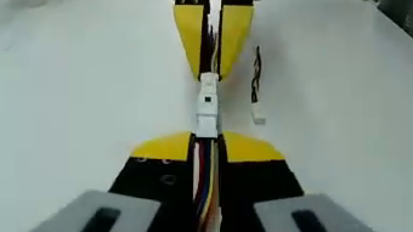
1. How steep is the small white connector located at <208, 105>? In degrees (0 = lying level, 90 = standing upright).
7 degrees
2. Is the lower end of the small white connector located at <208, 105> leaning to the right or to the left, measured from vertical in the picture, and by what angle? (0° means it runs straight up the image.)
Left by 2 degrees
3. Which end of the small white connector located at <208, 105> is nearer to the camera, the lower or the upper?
Lower
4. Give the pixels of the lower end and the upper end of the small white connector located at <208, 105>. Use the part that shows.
<206, 138> and <209, 73>
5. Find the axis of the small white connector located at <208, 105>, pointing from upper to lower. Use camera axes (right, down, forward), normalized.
x=-0.03, y=0.84, z=-0.55
